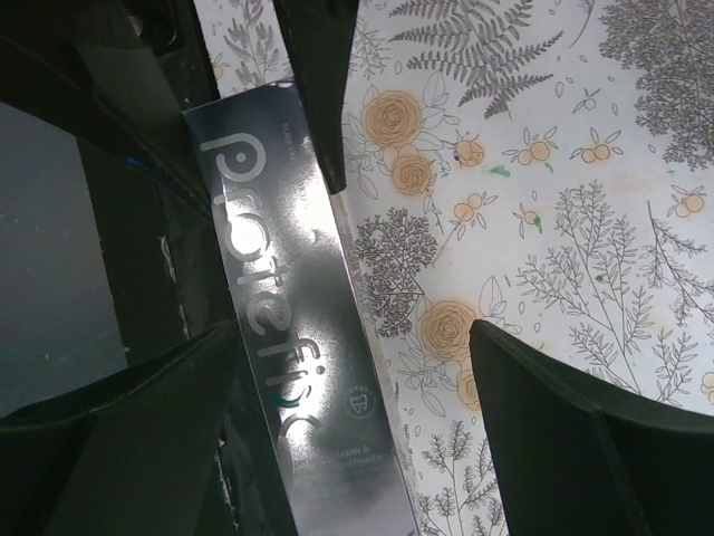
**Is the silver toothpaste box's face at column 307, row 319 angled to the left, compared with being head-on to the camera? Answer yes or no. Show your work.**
Normal (right, down, forward): [-0.08, 0.05, -1.00]
Result: yes

